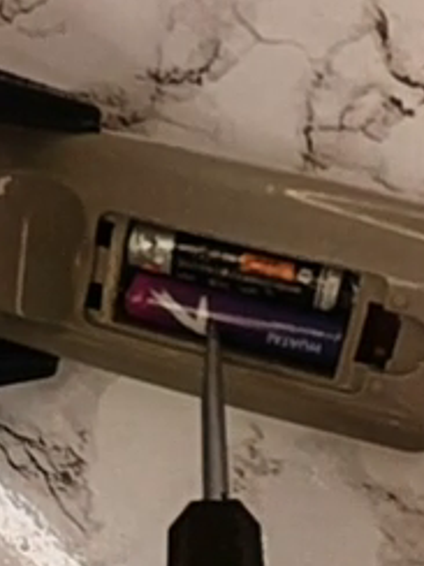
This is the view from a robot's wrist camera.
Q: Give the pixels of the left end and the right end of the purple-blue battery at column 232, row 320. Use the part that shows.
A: column 124, row 291 and column 341, row 348
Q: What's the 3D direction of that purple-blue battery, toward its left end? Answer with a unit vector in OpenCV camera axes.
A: x=-0.96, y=-0.25, z=0.15
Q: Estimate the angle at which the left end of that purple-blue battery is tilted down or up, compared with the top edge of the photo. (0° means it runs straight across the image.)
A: 15 degrees up
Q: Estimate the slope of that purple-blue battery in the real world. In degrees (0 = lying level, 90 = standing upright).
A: 4 degrees
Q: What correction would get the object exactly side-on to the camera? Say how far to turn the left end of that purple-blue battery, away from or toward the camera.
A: turn it 7 degrees toward the camera
